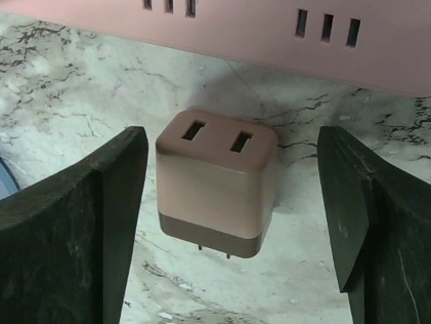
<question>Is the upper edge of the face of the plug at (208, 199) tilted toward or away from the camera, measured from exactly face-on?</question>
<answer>Toward the camera.</answer>
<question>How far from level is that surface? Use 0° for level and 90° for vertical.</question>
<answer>4°.</answer>
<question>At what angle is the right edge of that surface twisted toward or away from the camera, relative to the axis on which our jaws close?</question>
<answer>17° toward the camera.</answer>
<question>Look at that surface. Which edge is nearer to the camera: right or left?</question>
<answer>The right edge.</answer>
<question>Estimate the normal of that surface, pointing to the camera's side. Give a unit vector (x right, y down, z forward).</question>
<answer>x=-0.35, y=0.58, z=-0.73</answer>
